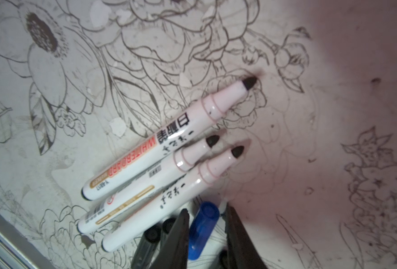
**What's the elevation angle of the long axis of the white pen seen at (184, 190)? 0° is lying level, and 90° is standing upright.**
2 deg

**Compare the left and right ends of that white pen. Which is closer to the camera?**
the right end

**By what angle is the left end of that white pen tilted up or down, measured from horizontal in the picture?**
down by 36 deg

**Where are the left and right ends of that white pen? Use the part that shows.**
(103, 249) and (243, 146)

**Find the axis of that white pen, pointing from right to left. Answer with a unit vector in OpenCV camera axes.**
[-0.73, 0.58, 0.35]

